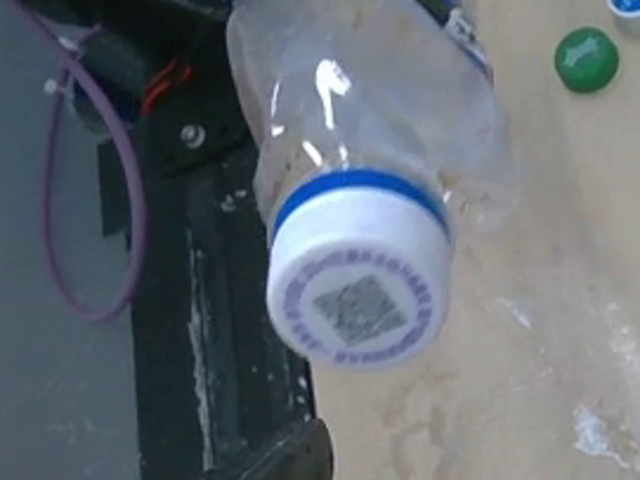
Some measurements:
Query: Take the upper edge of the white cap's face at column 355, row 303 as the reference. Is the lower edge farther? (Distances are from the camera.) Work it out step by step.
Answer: Normal (right, down, forward): (-0.09, 0.57, -0.82)
Result: yes
